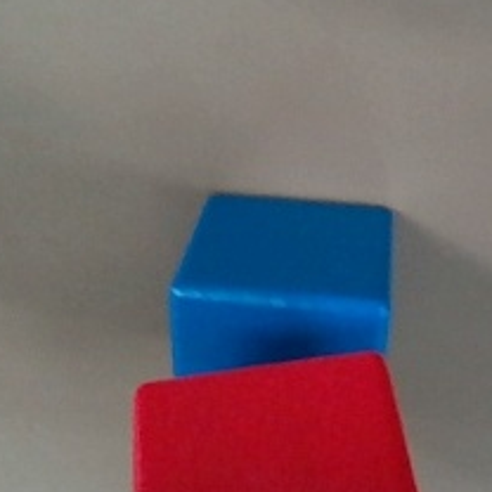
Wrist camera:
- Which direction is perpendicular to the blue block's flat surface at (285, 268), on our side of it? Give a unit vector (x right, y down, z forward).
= (0.01, -0.84, -0.54)
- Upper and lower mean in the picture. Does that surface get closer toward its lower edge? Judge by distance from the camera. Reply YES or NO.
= YES
